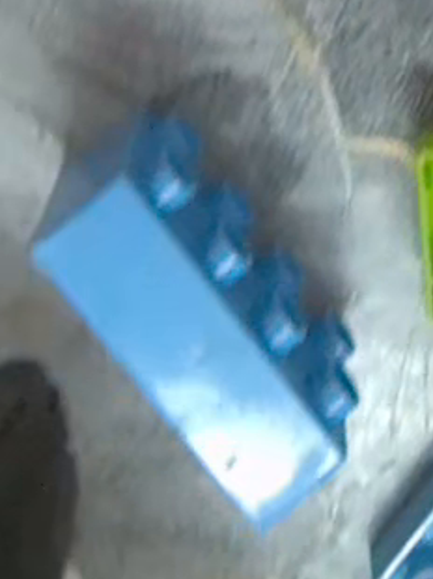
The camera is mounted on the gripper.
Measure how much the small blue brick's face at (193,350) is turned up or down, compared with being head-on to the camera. 31 degrees down.
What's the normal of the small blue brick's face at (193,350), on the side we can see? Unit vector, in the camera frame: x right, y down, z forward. (-0.03, 0.48, -0.88)
